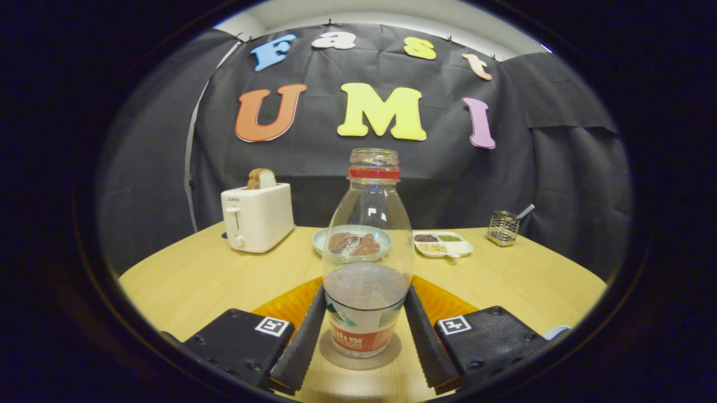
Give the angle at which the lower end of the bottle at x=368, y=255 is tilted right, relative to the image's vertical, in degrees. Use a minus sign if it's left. -6
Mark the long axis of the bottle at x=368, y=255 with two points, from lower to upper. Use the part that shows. x=355, y=357 and x=377, y=148
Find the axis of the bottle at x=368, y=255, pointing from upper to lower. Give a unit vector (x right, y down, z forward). [-0.08, 1.00, -0.03]
